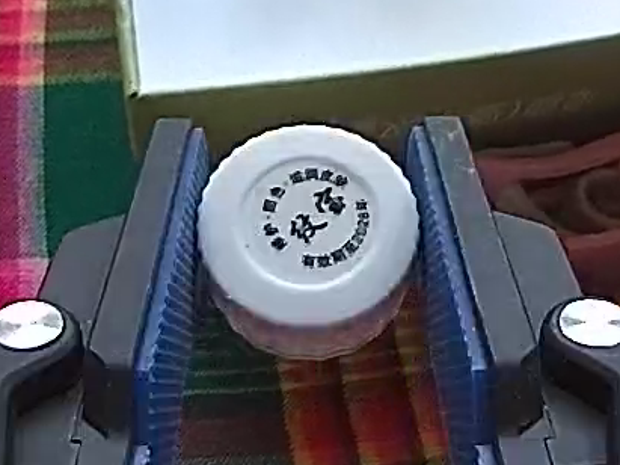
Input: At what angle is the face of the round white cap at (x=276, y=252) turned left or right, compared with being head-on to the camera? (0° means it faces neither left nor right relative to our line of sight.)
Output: left by 7 degrees
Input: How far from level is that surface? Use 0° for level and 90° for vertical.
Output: 10 degrees
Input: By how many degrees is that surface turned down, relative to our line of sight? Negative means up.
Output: -17
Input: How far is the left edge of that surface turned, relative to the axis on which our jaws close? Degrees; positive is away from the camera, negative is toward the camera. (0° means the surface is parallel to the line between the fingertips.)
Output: 6
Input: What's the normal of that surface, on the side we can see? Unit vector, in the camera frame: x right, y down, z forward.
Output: x=-0.08, y=-0.30, z=-0.95
